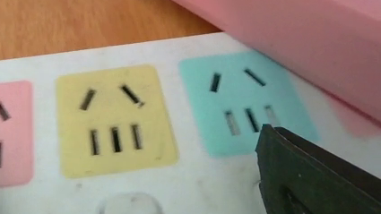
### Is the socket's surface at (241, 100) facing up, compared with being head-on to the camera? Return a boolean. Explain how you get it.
Normal (right, down, forward): (0.18, -0.45, -0.88)
Result: True

